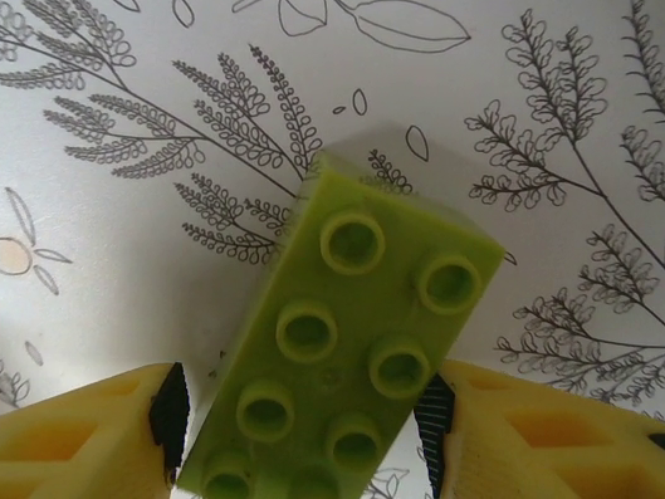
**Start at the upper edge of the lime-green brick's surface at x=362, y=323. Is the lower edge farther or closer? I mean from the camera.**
Farther.

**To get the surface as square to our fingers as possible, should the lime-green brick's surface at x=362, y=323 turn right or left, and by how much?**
Turn it right by 1°.

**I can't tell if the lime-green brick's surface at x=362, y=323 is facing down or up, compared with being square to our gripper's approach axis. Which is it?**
Up.

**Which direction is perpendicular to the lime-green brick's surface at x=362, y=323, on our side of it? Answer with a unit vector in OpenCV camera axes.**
(0.06, 0.37, -0.93)

